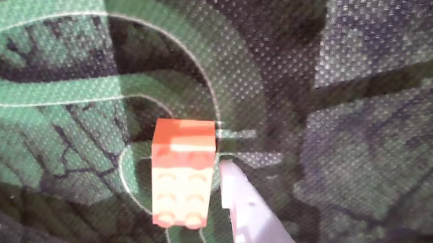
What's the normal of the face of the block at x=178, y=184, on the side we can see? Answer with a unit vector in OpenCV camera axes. [0.04, 0.54, -0.84]
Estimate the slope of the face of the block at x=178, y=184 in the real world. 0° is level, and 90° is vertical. 6°
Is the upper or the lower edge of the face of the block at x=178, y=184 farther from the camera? lower
